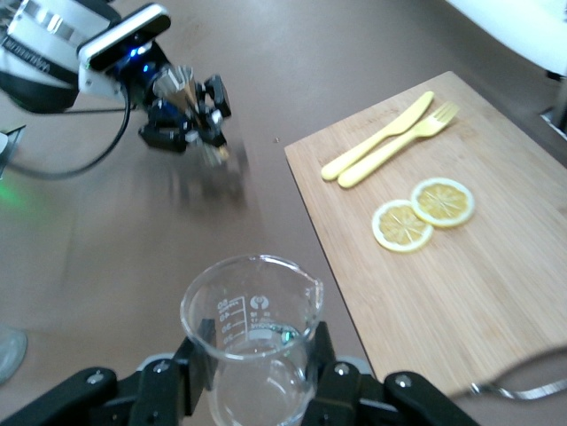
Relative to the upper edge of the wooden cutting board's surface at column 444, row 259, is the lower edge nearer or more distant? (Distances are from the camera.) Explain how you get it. Normal (right, down, forward): (-0.33, -0.52, -0.79)
Result: Nearer
